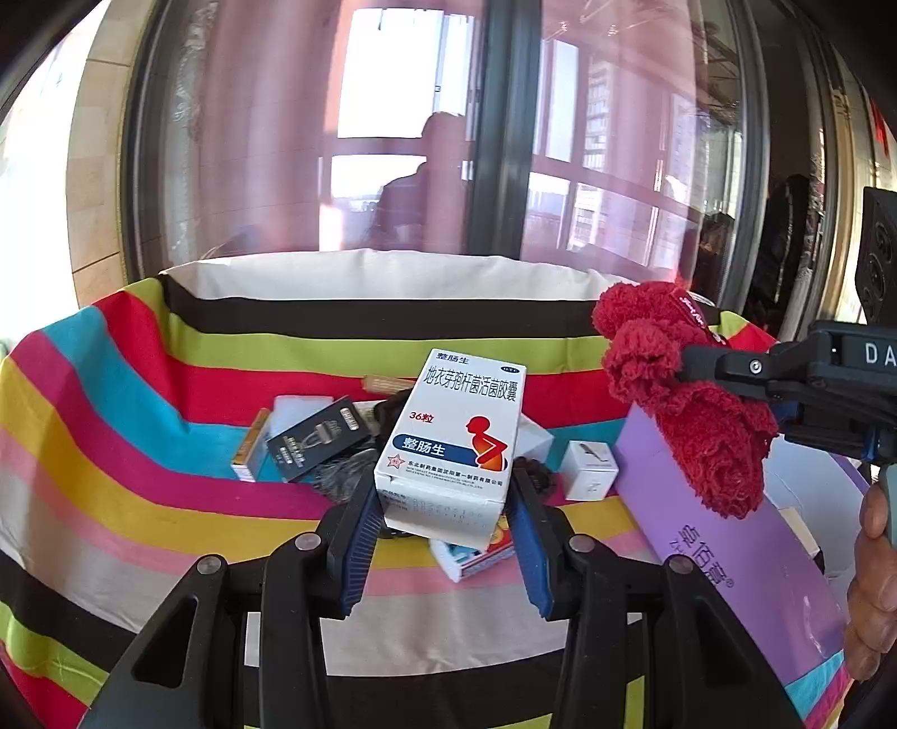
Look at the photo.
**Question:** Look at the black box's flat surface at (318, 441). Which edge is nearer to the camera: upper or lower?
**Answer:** The lower edge

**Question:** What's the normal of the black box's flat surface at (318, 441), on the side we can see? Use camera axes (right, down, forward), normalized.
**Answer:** [0.22, -0.37, -0.90]

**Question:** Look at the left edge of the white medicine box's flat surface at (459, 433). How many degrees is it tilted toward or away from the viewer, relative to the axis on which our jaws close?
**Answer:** 2 deg toward the viewer

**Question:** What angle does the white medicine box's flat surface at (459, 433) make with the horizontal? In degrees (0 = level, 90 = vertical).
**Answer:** 12 deg

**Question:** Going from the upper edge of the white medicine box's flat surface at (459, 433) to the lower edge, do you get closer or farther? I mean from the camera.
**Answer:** Closer

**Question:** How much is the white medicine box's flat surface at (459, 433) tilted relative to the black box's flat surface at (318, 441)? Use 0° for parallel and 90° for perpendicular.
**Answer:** 29 deg

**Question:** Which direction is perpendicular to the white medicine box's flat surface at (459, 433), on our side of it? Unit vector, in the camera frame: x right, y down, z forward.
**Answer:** [0.07, -0.76, -0.64]

